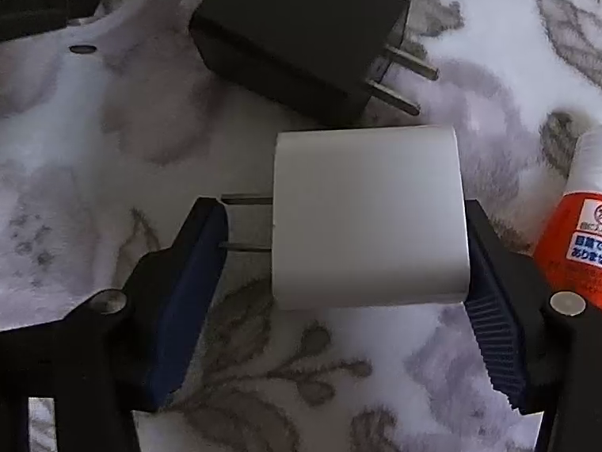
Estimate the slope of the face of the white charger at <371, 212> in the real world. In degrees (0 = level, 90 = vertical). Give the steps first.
Normal (right, down, forward): (-0.22, -0.20, -0.95)
Up: (-0.13, -0.19, -0.97)
Result: 6°
